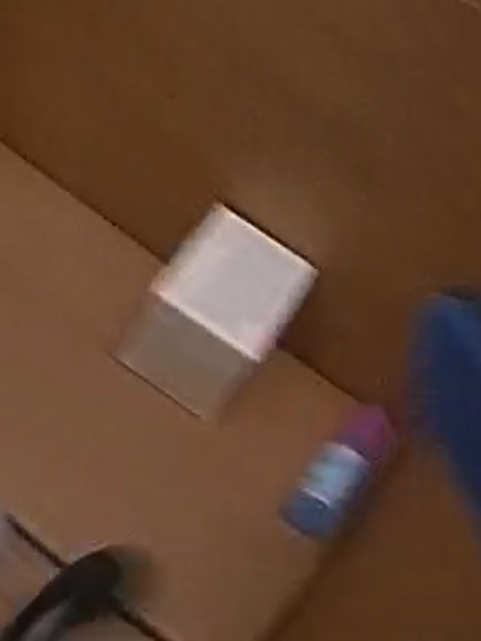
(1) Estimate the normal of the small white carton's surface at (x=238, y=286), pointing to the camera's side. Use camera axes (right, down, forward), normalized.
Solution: x=0.32, y=-0.50, z=-0.81
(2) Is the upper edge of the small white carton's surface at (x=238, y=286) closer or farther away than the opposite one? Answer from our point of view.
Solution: farther away
